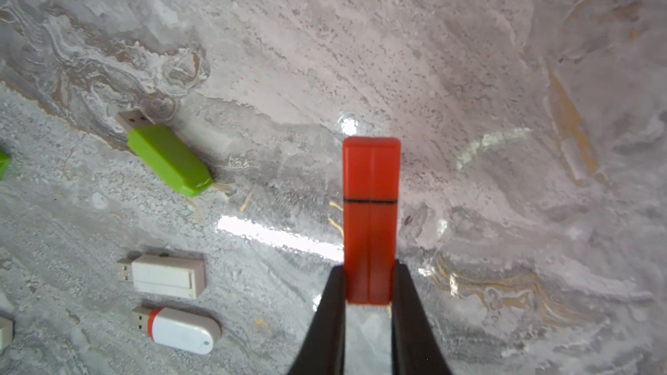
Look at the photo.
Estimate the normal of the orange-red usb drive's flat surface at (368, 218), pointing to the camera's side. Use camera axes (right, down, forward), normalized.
(-0.12, 0.42, -0.90)
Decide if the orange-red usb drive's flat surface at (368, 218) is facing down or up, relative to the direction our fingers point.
Up
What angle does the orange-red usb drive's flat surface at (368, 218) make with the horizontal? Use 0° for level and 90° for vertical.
9 deg
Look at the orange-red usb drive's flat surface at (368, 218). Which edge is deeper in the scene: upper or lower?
The lower edge
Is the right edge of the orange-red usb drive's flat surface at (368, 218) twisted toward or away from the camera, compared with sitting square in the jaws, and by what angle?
0 deg
